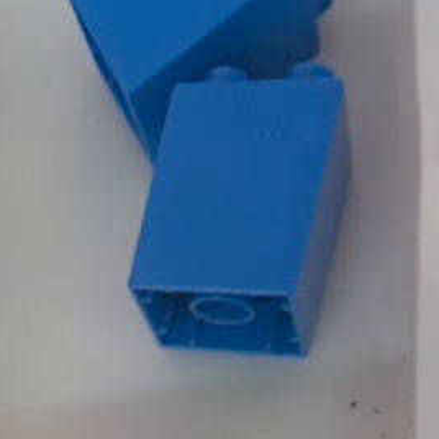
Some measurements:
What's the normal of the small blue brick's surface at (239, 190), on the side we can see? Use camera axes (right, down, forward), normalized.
(-0.17, -0.42, -0.89)

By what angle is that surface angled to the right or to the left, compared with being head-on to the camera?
to the left by 10°

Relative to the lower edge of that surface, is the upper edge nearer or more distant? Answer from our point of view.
more distant

